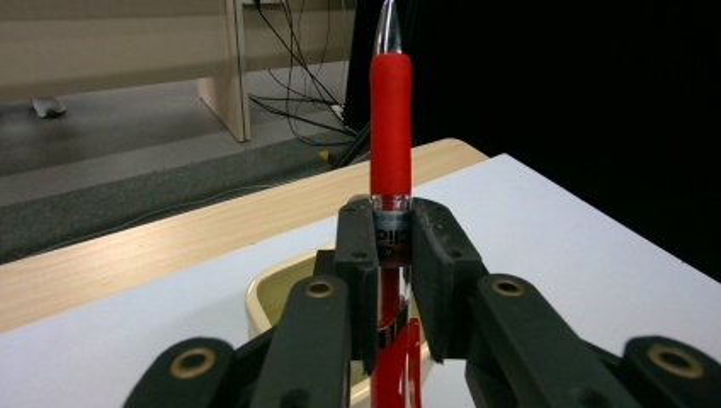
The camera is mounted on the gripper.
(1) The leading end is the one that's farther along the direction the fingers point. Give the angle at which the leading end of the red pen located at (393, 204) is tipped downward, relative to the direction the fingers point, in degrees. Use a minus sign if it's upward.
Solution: -73
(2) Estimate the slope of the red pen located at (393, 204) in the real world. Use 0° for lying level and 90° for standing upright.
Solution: 50 degrees.
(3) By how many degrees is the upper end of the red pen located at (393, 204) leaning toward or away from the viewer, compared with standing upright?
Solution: Away by 38 degrees.
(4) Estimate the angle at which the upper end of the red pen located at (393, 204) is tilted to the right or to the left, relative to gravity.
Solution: Left by 18 degrees.
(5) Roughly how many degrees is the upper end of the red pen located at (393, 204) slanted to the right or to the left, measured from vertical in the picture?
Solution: Left by 2 degrees.
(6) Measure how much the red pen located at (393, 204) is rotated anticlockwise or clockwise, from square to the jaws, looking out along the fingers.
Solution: Anticlockwise by 2 degrees.
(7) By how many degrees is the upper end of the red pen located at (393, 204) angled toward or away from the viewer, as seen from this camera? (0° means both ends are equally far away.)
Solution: Toward by 1 degree.
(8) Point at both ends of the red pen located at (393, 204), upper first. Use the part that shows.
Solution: (387, 0) and (399, 407)
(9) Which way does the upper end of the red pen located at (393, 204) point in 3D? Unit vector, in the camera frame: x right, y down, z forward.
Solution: [-0.03, -1.00, -0.01]
